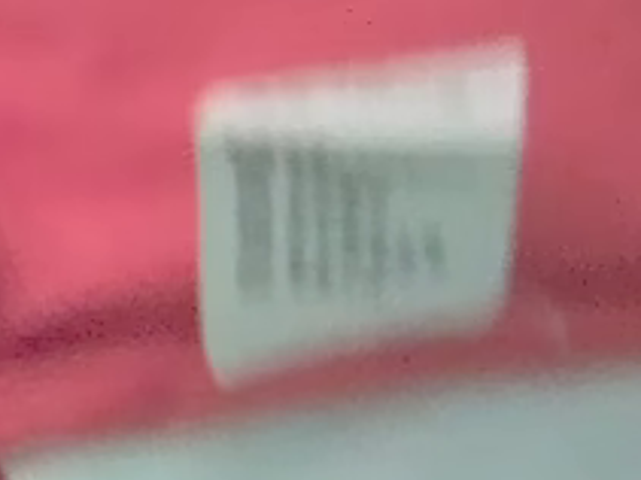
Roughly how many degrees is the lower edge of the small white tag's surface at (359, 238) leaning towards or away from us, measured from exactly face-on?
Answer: 42° away.
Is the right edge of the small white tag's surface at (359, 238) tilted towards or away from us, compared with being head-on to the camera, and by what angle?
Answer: 2° away.
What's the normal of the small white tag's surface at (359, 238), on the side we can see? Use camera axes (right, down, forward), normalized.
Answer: (0.01, 0.68, -0.74)
